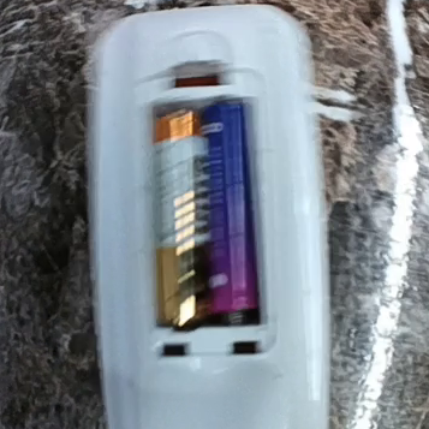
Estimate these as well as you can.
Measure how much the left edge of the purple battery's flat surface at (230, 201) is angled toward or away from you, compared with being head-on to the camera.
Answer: 0°
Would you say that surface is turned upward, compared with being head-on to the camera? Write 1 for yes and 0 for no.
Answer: 1
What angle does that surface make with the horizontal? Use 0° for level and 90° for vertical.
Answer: 2°
